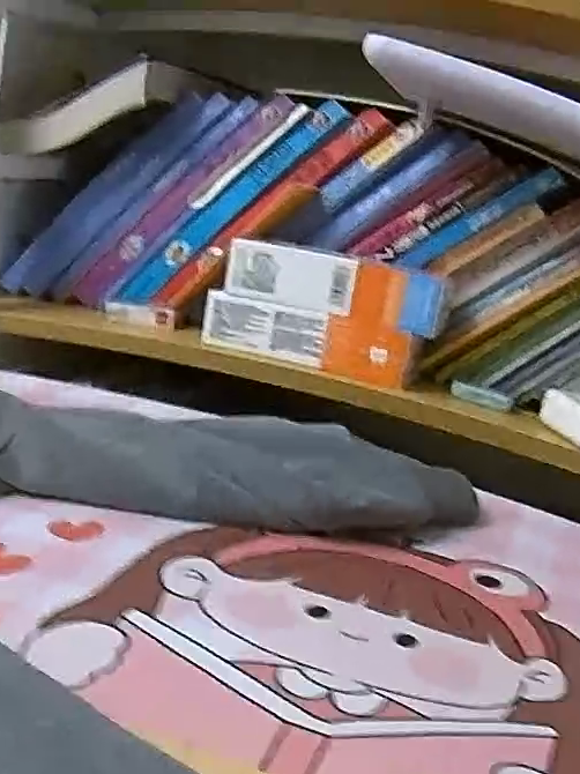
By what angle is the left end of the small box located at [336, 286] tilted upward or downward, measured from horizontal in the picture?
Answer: up by 12 deg
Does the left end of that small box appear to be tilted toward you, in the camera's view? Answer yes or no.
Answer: no
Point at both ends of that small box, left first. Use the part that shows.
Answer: [226, 265] and [445, 311]
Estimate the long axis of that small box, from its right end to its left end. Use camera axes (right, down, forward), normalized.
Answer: [-0.93, -0.23, 0.30]
